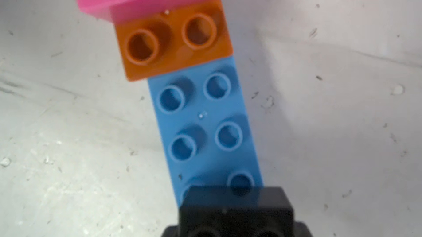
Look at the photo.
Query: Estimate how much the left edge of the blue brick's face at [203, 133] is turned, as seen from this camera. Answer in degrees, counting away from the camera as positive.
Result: 5
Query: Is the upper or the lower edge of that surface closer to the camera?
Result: Upper.
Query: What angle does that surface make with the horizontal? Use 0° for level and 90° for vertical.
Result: 2°.
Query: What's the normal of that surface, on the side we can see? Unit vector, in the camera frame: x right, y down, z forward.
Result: [-0.06, 0.17, -0.98]
